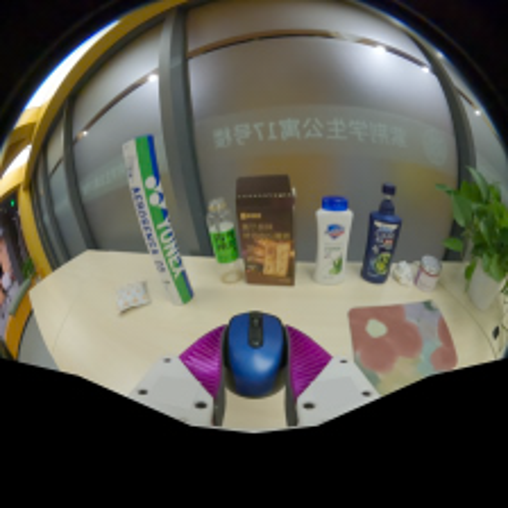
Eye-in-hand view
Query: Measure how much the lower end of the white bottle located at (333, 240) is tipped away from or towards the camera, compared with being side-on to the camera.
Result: Away from the camera by 25 degrees.
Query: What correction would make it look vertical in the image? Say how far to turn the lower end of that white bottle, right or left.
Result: Turn it right by 5 degrees.
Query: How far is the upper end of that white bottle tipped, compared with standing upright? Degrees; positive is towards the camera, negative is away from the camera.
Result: -3
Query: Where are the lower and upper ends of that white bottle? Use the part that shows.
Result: (328, 284) and (335, 196)
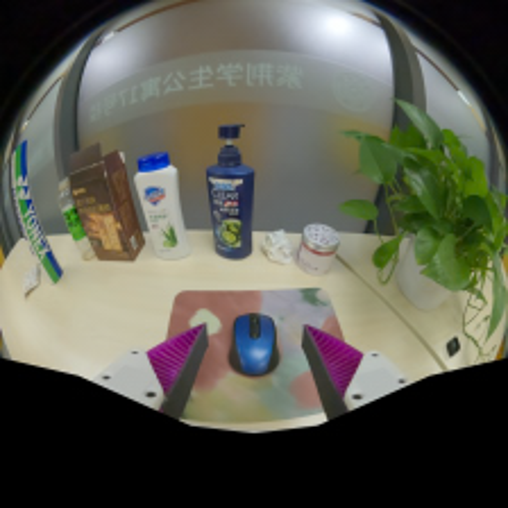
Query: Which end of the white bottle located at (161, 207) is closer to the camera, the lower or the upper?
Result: The upper end.
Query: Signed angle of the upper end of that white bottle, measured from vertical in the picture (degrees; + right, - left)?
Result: -12
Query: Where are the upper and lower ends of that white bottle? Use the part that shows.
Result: (152, 154) and (174, 259)
